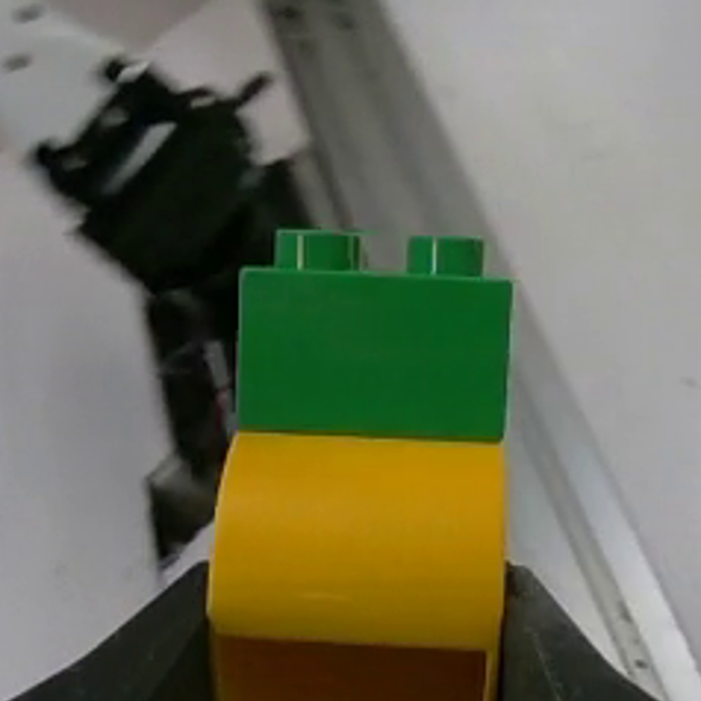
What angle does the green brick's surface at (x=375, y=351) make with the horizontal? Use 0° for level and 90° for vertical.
46 degrees
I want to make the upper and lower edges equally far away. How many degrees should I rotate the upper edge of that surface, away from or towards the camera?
turn it 3 degrees away from the camera
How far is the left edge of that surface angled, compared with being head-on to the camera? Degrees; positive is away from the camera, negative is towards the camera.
3
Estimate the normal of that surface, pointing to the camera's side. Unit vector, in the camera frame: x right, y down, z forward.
(-0.07, 0.05, -1.00)
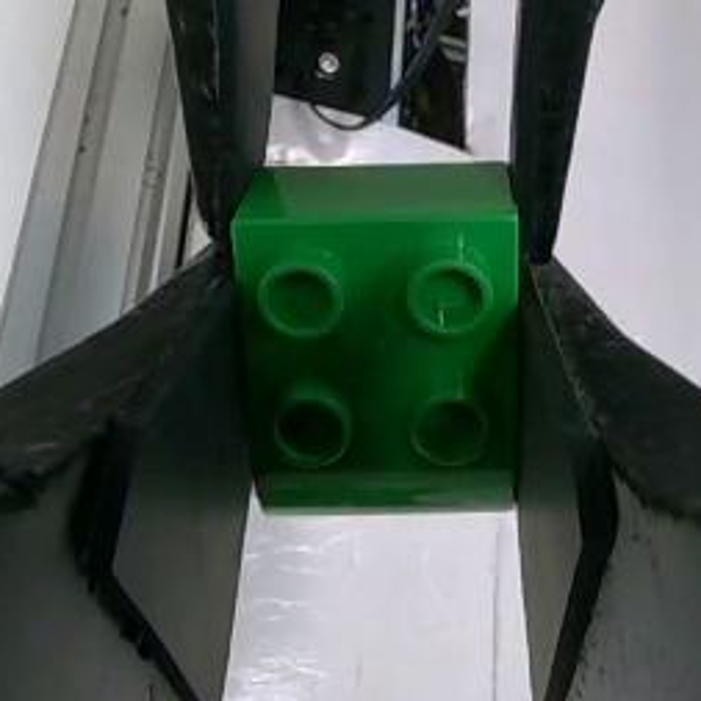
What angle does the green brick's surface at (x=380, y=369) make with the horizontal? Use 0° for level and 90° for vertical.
49 degrees
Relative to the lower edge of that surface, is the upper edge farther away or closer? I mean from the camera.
closer
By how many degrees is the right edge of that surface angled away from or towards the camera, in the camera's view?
3 degrees towards
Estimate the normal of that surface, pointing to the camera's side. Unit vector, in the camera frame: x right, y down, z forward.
(-0.08, 0.47, -0.88)
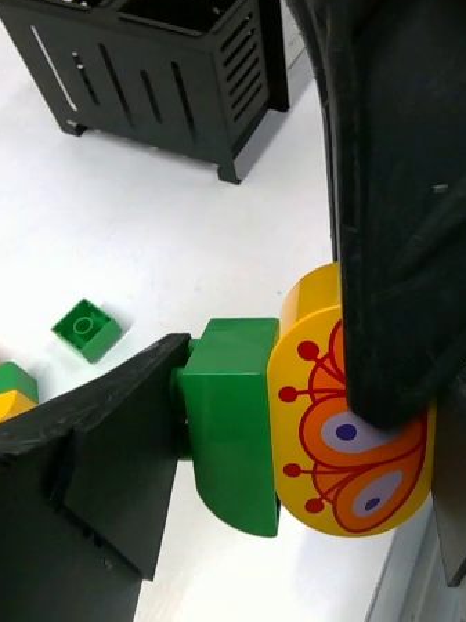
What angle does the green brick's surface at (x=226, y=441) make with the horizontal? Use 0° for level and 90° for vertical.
45 degrees
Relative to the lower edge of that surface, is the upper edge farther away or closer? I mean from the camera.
closer
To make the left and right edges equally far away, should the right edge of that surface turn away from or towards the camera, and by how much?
turn it 21 degrees away from the camera
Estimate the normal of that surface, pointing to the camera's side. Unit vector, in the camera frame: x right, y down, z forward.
(-0.32, 0.26, -0.91)
